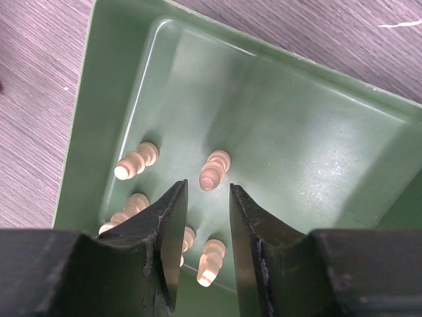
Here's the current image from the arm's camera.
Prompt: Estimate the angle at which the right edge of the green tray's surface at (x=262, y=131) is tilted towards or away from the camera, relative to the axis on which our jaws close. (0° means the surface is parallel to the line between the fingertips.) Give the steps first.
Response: Normal (right, down, forward): [-0.19, 0.33, -0.93]
Line between the fingertips: [1.00, 0.01, 0.00]
Result: 11° towards.

